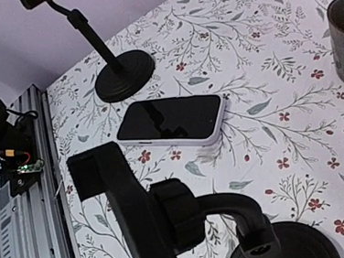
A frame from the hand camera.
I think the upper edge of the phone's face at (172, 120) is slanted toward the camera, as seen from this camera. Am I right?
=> no
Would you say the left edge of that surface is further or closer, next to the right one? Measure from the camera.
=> further
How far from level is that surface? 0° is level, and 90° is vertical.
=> 0 degrees
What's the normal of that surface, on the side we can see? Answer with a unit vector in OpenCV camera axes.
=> x=-0.42, y=-0.56, z=-0.71
